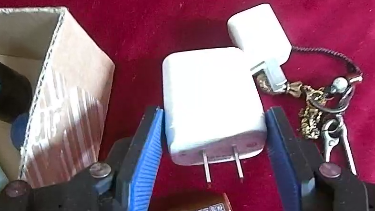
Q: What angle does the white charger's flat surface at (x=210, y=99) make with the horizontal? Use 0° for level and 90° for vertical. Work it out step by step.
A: Normal (right, down, forward): (-0.13, -0.60, -0.79)
Up: (-0.18, -0.22, -0.96)
Result: 24 deg.
